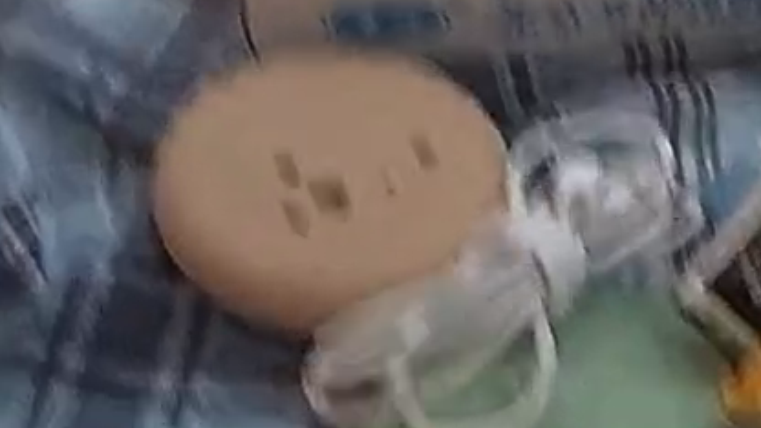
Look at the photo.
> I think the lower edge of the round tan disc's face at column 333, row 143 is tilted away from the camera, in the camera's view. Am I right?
No.
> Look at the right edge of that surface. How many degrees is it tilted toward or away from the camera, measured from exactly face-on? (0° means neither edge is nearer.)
Away by 1 degree.
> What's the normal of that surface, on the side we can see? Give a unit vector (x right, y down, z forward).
[0.04, -0.63, -0.78]
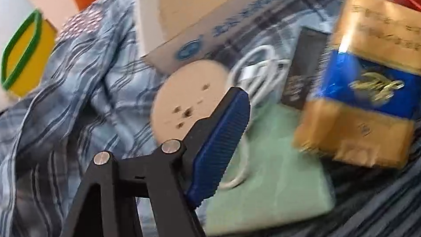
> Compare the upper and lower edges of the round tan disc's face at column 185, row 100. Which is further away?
Upper.
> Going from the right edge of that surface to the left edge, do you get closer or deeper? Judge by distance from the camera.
Deeper.
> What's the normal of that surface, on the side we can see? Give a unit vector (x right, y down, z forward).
[-0.53, -0.35, -0.77]
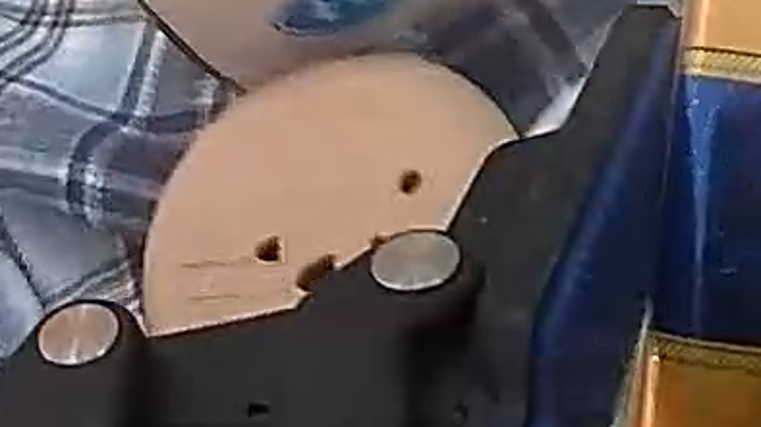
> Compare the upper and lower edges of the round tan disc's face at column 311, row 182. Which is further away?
Upper.
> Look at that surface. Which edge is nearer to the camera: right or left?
Right.
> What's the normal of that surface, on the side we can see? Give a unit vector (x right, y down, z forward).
[-0.42, -0.41, -0.81]
